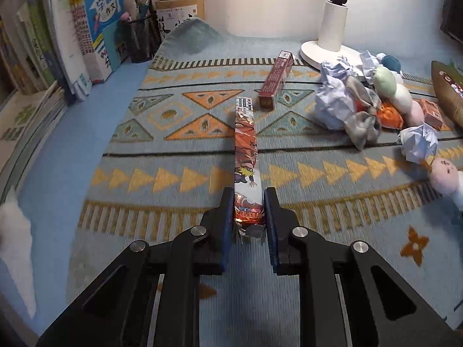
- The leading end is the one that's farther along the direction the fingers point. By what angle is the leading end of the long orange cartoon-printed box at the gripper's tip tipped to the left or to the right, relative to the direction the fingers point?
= Left by 2°
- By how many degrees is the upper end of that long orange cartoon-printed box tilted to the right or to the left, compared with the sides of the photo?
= Left by 3°
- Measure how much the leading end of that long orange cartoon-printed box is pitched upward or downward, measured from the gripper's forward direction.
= Up by 22°
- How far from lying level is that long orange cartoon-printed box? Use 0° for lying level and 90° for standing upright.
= 11°
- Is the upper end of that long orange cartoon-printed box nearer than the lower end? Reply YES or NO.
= NO
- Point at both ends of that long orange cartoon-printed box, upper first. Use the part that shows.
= [242, 96] and [251, 237]
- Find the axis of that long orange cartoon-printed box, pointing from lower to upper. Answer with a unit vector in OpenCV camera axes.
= [0.02, -0.72, 0.69]
